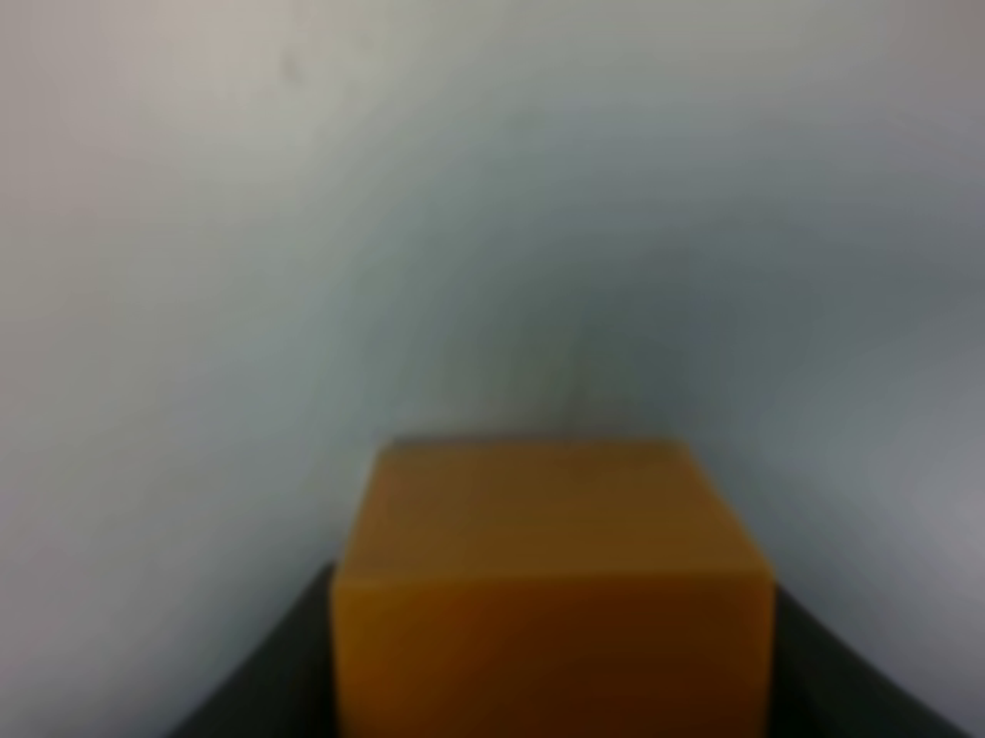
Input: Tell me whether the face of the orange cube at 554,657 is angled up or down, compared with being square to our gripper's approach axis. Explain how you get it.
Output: Normal (right, down, forward): (0.03, 0.23, -0.97)
Fingers: (-0.03, -0.38, 0.92)
Result: Up
